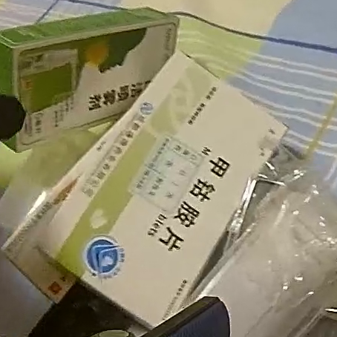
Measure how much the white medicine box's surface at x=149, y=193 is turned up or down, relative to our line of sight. Up by 14 degrees
